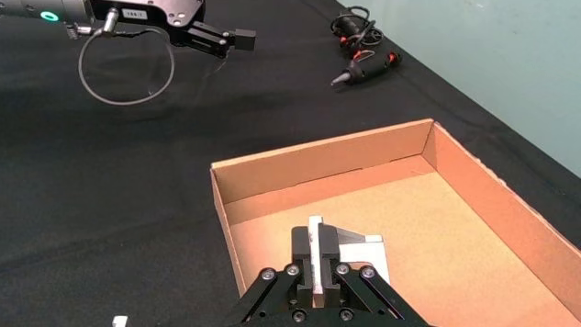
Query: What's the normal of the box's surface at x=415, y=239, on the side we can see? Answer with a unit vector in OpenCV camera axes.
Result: x=0.07, y=-0.71, z=-0.70
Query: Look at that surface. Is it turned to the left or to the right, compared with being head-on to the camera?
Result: To the right.
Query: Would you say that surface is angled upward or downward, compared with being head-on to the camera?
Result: Upward.
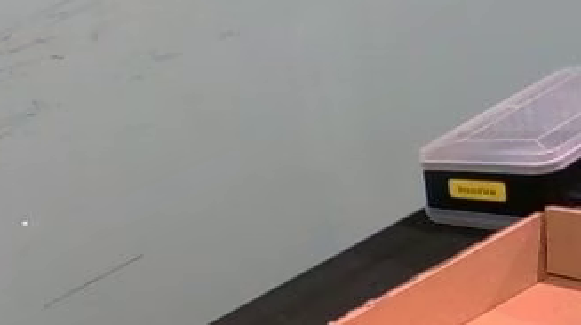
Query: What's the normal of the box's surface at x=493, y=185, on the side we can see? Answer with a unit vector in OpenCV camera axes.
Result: x=-0.68, y=0.42, z=-0.60
